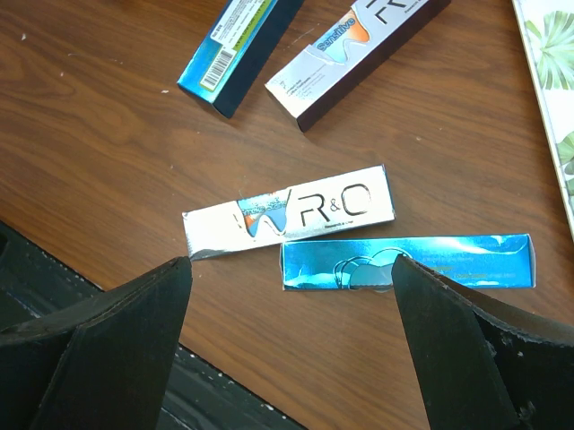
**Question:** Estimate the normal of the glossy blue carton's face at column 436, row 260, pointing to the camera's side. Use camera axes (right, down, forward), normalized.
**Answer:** x=-0.26, y=-0.12, z=-0.96

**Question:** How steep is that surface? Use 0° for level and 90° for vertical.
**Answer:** 1 deg

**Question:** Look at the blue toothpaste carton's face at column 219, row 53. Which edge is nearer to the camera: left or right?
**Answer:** the right edge

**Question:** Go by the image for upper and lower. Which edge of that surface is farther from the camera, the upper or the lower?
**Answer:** the upper edge

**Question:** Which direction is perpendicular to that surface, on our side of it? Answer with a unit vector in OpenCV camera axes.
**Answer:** x=-0.26, y=-0.12, z=-0.96

